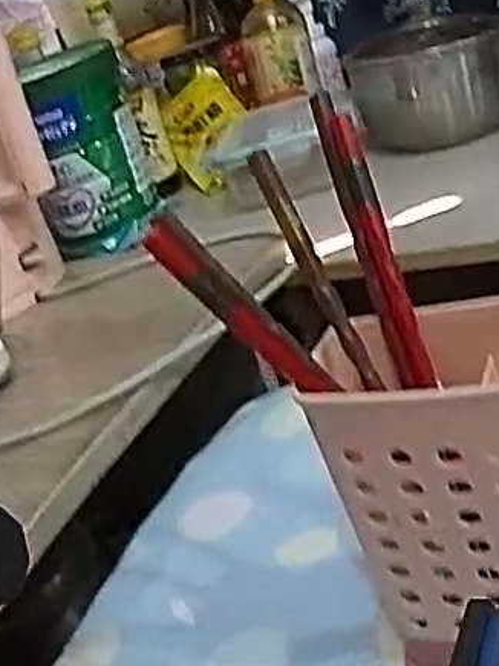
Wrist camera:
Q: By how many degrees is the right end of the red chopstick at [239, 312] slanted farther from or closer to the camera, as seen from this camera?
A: Farther by 19°.
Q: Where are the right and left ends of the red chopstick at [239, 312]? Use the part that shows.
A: [329, 400] and [151, 223]
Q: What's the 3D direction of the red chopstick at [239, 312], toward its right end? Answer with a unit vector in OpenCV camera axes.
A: (0.68, 0.65, 0.33)
